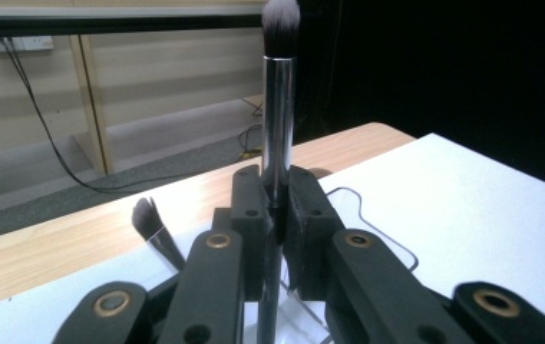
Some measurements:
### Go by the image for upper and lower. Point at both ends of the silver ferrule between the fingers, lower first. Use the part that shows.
(274, 207) and (282, 57)

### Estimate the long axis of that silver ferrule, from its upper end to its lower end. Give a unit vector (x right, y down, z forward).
[-0.04, 0.94, 0.35]

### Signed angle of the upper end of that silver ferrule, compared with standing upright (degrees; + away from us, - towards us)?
14

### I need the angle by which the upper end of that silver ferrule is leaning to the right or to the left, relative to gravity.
8° to the left

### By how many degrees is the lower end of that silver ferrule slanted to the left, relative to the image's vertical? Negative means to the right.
3

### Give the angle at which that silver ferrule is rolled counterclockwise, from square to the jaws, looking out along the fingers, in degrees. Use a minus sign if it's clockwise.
0

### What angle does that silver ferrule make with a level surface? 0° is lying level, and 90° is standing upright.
74°

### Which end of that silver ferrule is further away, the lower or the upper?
the lower end

